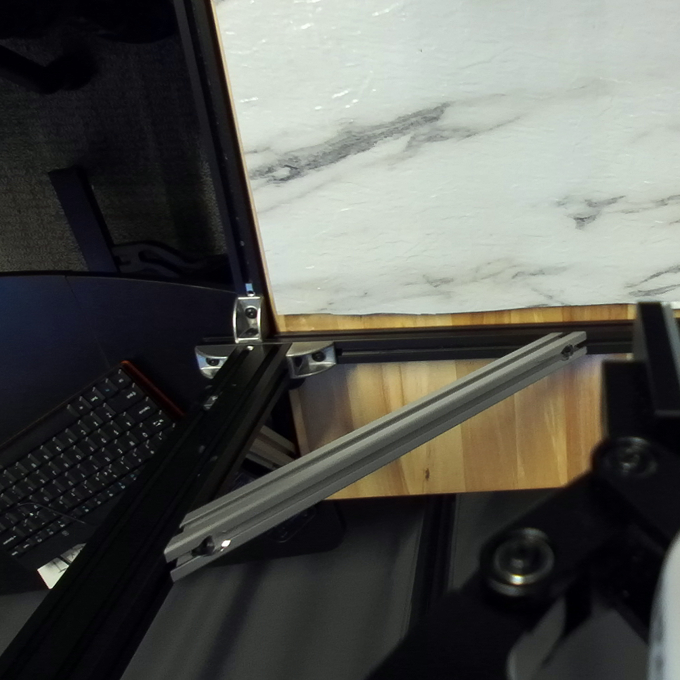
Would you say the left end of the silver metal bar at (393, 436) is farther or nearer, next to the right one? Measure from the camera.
nearer
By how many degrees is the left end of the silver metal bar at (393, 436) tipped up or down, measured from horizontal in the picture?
28 deg down
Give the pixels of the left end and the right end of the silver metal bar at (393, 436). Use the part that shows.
(162, 557) and (585, 334)
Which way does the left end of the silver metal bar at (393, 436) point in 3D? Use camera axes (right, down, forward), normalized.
[-0.85, 0.36, -0.38]
